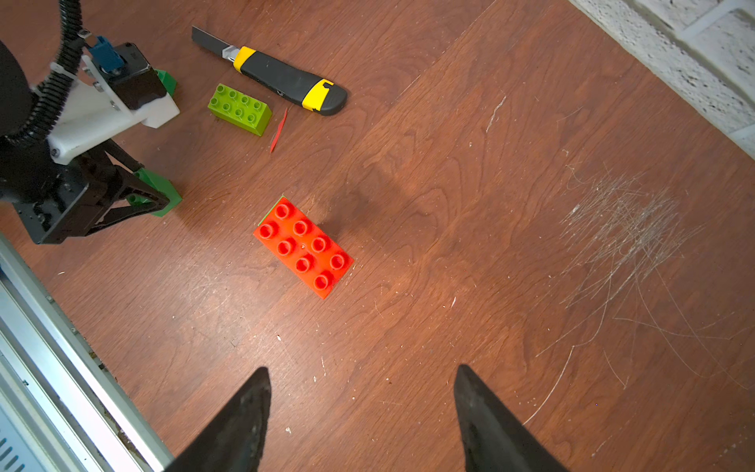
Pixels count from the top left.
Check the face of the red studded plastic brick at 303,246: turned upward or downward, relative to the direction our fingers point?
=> Upward.
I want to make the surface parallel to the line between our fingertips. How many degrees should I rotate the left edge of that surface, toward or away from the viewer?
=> Turn it toward the viewer by 1 degree.
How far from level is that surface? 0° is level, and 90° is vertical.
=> 2 degrees.
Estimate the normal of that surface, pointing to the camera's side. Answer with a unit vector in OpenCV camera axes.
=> (0.02, -0.08, -1.00)
